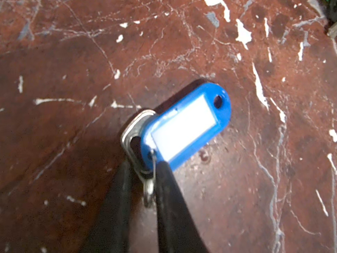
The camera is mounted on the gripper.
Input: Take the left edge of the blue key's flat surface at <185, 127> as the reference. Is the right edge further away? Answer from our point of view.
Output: Yes
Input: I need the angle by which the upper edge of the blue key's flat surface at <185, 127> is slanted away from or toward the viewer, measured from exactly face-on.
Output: 10° toward
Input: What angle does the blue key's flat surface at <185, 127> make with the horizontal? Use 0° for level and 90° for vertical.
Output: 2°
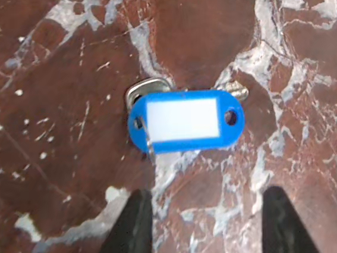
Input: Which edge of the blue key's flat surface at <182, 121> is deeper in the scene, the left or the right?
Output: Right
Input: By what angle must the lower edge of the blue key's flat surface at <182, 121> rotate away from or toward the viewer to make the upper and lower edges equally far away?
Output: Turn it 5° away from the viewer
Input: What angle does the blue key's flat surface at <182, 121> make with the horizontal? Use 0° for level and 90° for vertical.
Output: 2°
